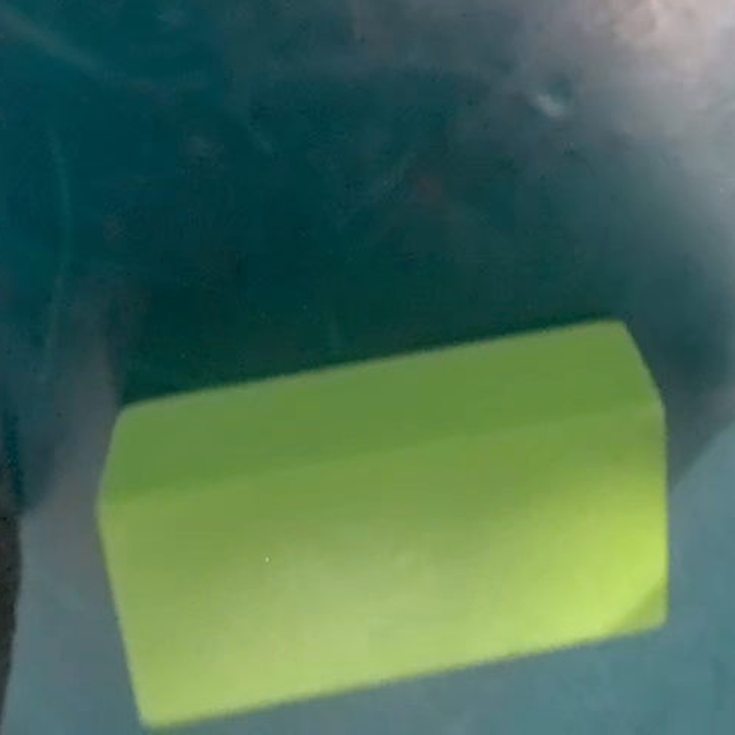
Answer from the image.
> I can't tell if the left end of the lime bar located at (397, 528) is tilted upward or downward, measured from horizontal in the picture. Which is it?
downward
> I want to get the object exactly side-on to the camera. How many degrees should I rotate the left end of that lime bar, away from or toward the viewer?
turn it 1° toward the viewer
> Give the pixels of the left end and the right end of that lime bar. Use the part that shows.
(101, 587) and (679, 471)
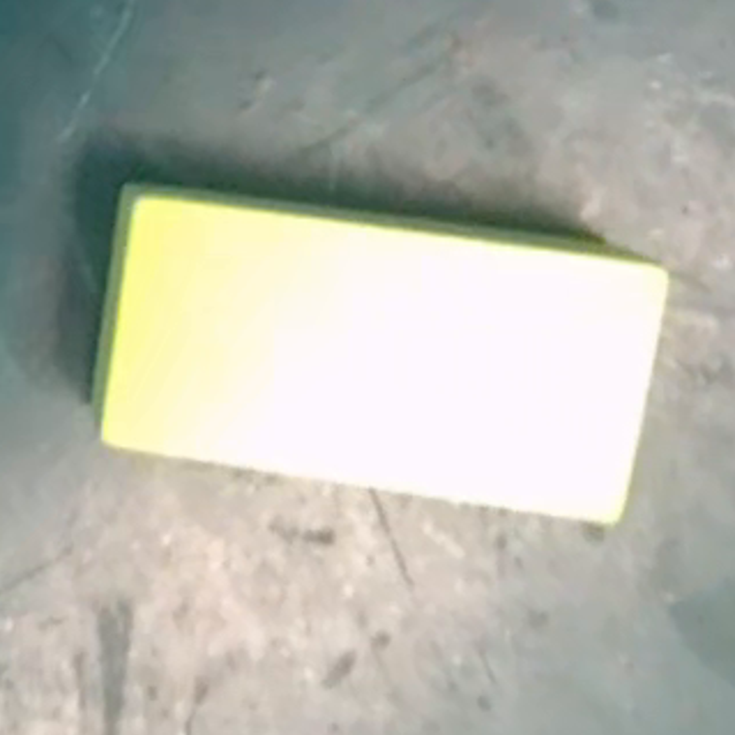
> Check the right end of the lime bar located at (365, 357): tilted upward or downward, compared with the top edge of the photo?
downward
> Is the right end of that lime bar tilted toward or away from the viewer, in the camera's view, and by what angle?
15° away from the viewer
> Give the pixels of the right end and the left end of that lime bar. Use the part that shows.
(659, 402) and (105, 317)
